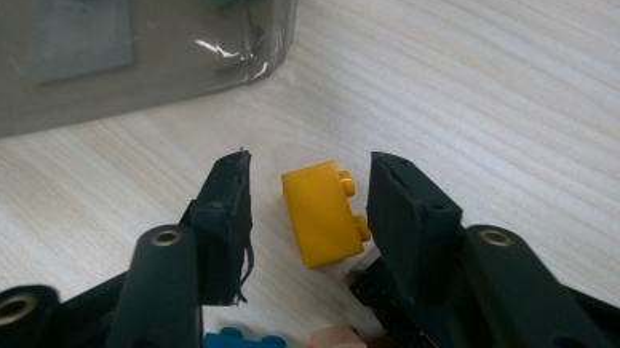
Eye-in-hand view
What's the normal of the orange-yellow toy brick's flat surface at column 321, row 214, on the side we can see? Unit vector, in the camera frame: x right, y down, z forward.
(0.00, -0.25, -0.97)

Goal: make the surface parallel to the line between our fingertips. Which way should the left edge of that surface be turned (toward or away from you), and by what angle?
turn it 5° toward me

